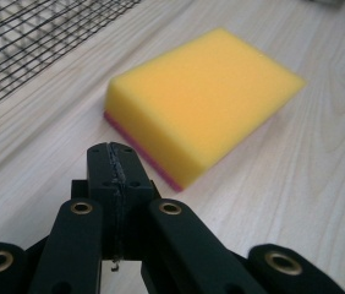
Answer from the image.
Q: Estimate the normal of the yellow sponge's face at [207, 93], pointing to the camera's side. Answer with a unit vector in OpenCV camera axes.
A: x=0.34, y=-0.53, z=-0.78
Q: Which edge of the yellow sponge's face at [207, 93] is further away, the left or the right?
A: Right.
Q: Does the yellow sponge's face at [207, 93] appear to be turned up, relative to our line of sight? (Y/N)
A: Y
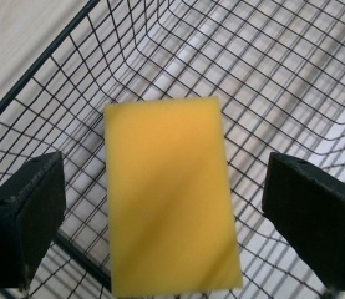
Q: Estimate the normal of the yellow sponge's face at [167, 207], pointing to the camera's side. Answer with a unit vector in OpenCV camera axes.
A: x=0.08, y=-0.17, z=-0.98
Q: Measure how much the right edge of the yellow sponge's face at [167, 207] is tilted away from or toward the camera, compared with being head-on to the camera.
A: Away by 4°.
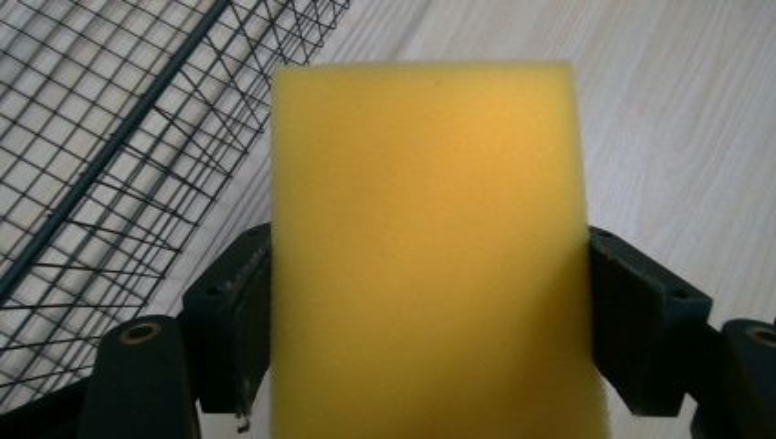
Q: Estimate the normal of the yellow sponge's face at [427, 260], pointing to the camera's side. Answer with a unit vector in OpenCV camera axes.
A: x=0.02, y=-0.07, z=-1.00
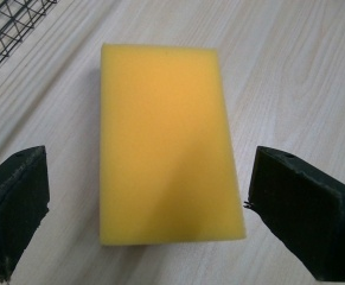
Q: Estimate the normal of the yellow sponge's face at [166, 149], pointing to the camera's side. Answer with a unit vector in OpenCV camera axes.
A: x=0.26, y=-0.29, z=-0.92
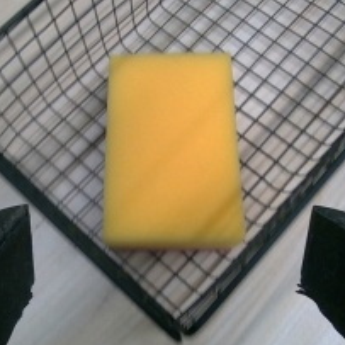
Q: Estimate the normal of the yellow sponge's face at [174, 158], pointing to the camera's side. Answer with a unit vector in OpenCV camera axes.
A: x=0.04, y=-0.35, z=-0.94
